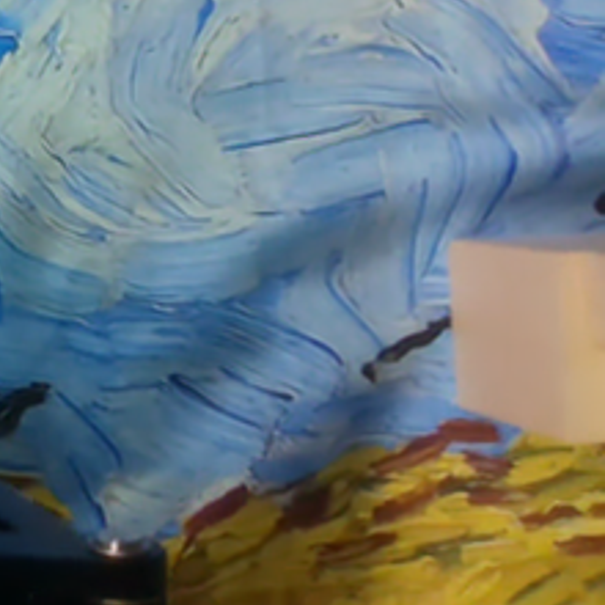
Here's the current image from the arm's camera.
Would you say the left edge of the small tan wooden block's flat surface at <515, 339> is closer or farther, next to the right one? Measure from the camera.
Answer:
Farther.
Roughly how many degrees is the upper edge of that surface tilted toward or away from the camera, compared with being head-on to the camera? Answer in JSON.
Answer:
{"direction": "toward", "degrees": 6}
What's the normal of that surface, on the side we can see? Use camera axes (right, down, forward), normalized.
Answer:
(-0.88, 0.04, -0.48)
